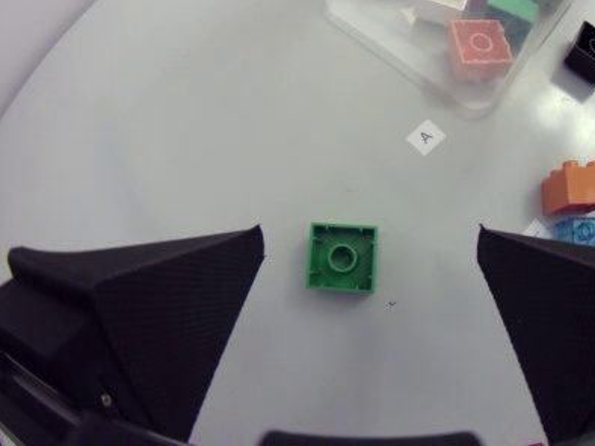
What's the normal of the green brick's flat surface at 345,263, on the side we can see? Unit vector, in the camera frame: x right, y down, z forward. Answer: x=-0.29, y=-0.13, z=-0.95
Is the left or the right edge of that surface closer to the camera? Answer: right
